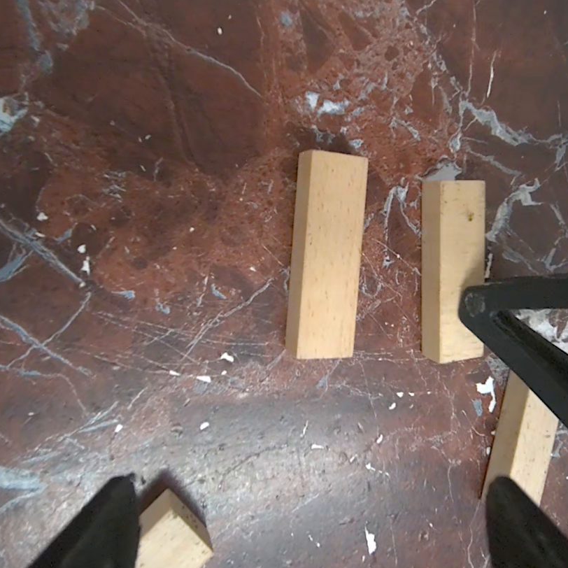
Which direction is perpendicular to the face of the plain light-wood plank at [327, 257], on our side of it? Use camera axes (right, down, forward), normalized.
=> x=0.32, y=0.14, z=-0.94
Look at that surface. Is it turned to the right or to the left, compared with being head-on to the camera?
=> To the right.
